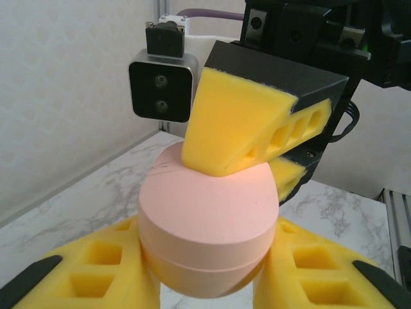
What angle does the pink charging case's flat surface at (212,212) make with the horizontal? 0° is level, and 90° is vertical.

3 degrees

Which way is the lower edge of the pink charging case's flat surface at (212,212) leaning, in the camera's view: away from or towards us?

towards

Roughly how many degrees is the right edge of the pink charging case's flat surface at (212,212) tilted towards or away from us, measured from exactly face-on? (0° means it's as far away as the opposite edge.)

away by 5 degrees

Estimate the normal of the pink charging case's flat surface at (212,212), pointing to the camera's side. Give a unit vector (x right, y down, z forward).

(0.05, -0.83, -0.56)

